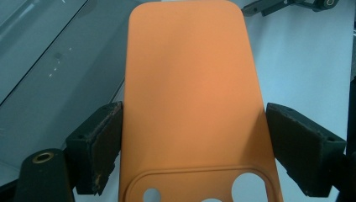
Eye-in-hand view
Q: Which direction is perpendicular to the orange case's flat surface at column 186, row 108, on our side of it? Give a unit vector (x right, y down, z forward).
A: (0.01, -0.30, -0.95)
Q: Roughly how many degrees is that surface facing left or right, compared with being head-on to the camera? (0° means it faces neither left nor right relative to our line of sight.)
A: Right by 3 deg
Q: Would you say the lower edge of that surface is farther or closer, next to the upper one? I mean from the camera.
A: Closer
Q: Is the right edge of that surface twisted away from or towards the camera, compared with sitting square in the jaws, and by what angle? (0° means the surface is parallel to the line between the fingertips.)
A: 0 deg
